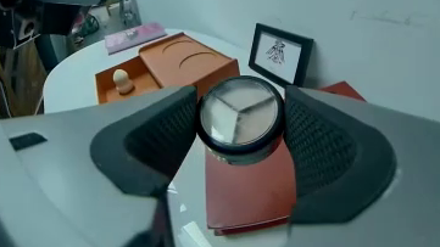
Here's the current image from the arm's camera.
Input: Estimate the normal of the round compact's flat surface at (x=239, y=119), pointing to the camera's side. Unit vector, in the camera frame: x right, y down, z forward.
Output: x=-0.12, y=-0.26, z=-0.96
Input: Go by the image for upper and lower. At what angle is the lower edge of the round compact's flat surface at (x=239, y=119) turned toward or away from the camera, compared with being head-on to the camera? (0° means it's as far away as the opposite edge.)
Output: 16 degrees toward
